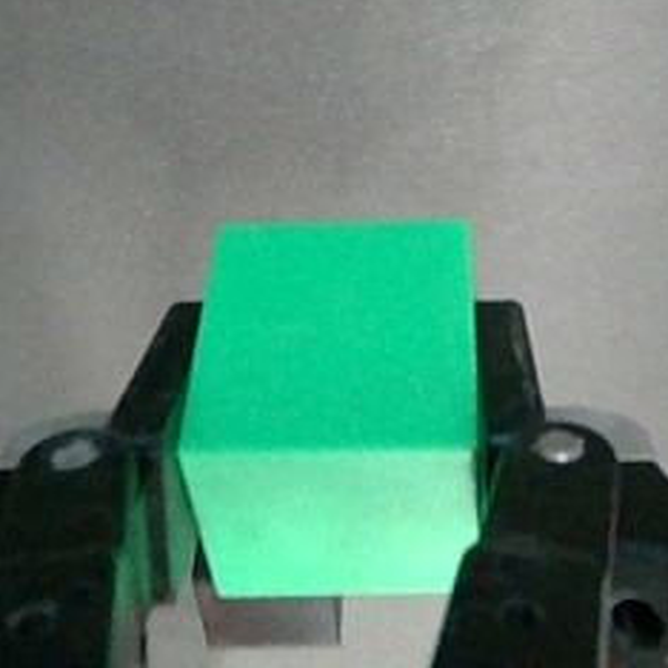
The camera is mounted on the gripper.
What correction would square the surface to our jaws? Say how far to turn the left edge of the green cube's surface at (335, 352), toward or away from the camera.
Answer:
0 deg
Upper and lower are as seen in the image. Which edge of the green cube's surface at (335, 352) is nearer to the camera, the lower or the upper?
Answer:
the lower edge
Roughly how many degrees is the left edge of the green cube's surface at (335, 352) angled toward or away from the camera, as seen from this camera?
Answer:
5 deg away from the camera
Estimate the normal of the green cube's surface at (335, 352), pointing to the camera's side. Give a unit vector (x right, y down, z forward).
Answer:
(-0.07, -0.60, -0.80)
